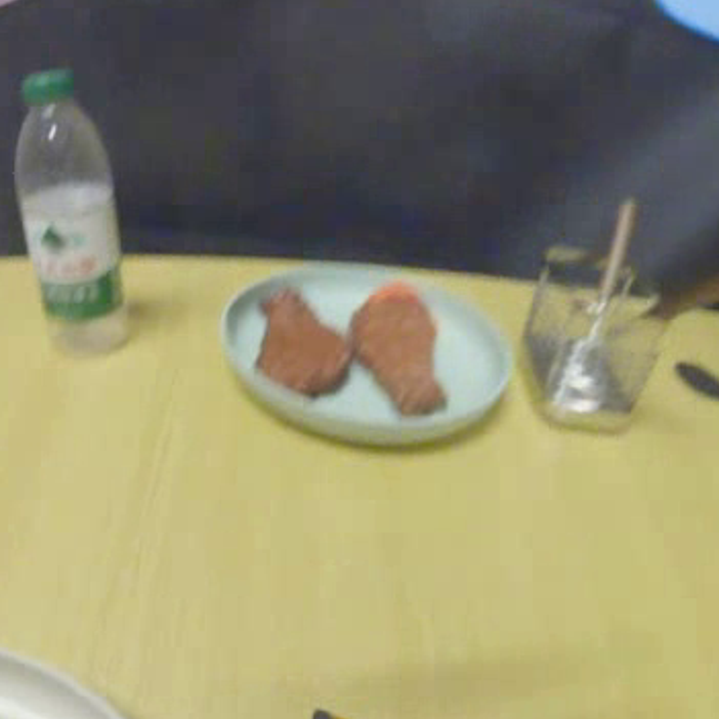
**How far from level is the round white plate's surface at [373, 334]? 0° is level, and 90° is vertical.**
4 degrees

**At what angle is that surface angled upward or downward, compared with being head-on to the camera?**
Up by 56 degrees

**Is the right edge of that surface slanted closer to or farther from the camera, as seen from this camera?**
Farther

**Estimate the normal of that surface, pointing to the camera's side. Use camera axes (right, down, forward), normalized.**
(0.11, -0.80, -0.59)

